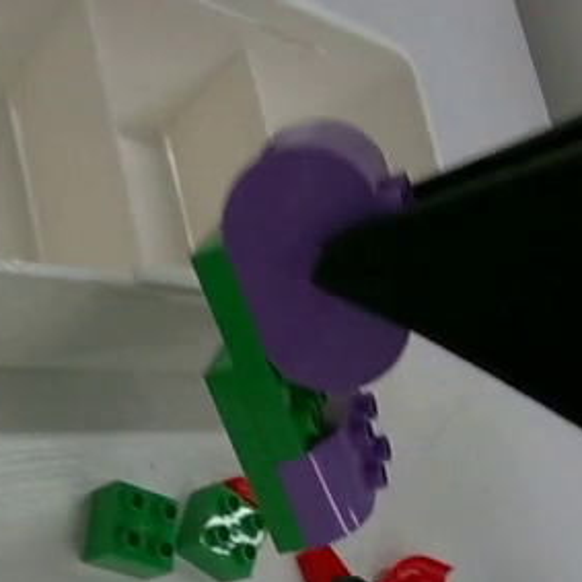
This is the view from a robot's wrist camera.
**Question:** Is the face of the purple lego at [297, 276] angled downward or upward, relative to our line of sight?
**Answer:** down

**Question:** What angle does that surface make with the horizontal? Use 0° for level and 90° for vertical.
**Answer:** 74 deg

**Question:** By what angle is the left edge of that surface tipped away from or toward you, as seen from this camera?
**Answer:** away by 11 deg

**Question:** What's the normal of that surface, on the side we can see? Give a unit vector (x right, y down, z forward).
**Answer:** [-0.18, 0.36, -0.91]

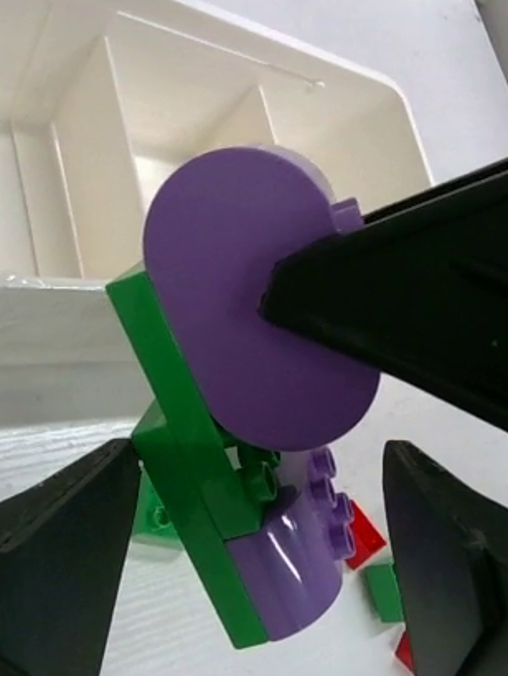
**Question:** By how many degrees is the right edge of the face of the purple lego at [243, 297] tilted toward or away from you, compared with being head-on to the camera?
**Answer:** toward by 12 deg

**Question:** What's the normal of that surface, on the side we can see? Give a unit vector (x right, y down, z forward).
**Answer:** [-0.18, 0.32, -0.93]

